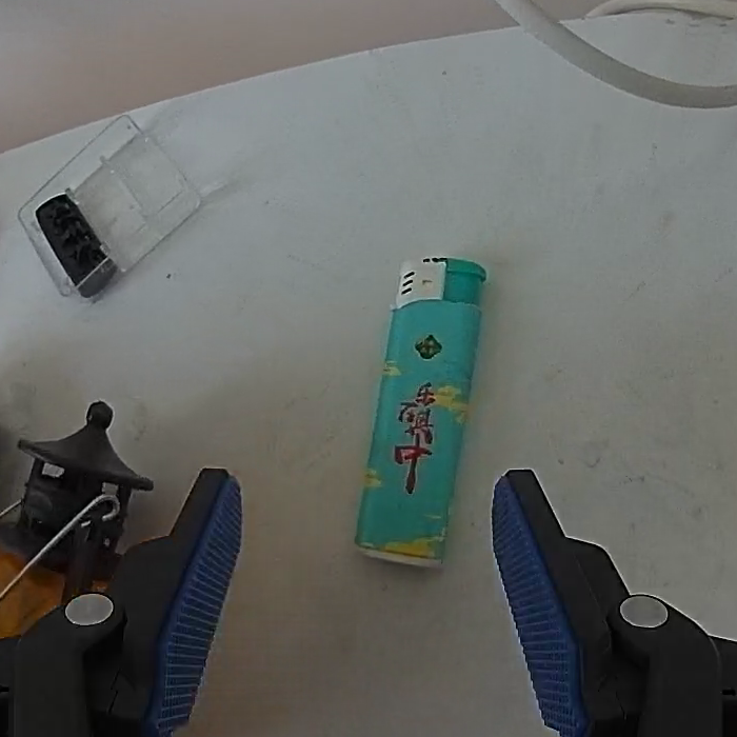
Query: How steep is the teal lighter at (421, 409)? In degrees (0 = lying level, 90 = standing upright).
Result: 0°
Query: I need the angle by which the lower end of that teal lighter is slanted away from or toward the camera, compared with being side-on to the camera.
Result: 7° toward the camera
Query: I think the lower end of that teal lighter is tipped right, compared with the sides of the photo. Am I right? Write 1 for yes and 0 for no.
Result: 0
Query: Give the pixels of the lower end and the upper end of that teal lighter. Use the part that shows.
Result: (397, 561) and (442, 256)
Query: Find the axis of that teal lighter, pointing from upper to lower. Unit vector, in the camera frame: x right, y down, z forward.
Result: x=-0.16, y=0.97, z=-0.17
